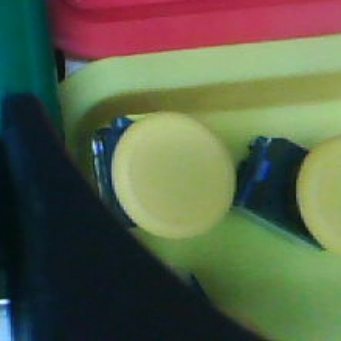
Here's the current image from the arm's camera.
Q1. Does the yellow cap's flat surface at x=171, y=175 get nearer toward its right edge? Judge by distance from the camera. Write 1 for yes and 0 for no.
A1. 0

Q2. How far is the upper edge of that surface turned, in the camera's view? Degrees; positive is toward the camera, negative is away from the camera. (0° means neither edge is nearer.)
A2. 1

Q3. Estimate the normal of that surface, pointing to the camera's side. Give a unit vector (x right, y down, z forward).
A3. (0.22, 0.01, -0.97)

